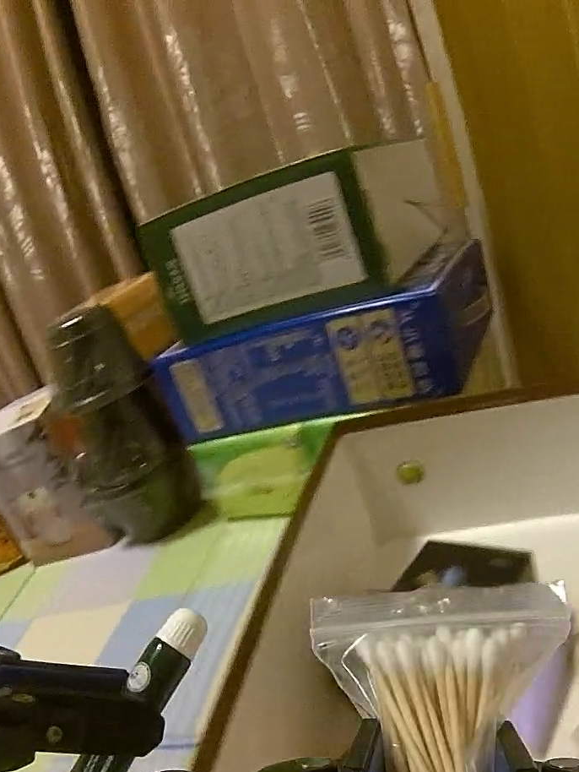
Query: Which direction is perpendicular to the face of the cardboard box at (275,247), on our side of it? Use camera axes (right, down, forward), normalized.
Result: x=-0.35, y=0.43, z=-0.83
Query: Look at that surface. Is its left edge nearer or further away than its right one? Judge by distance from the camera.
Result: Further away
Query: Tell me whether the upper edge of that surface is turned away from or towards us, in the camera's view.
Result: Towards
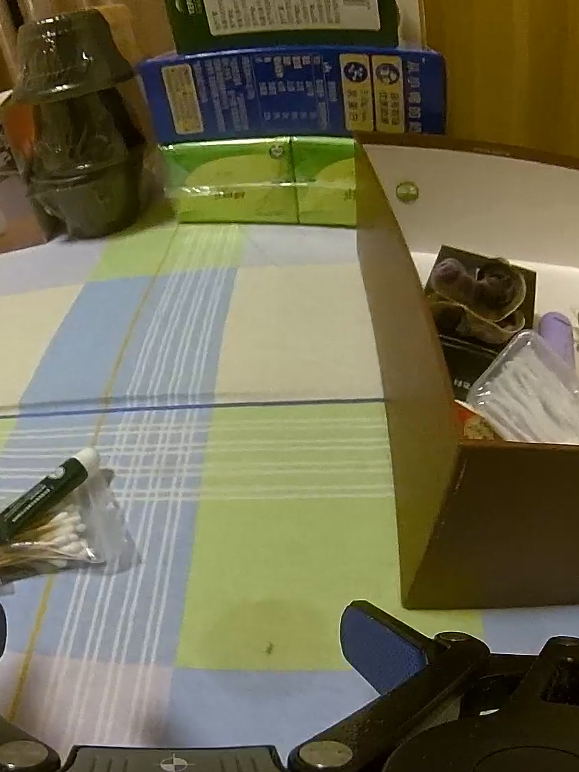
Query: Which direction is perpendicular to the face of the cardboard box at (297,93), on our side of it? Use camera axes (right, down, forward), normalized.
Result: x=-0.14, y=0.68, z=-0.72
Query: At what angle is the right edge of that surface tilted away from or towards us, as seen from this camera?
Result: 5° towards
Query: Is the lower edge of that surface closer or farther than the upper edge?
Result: Farther
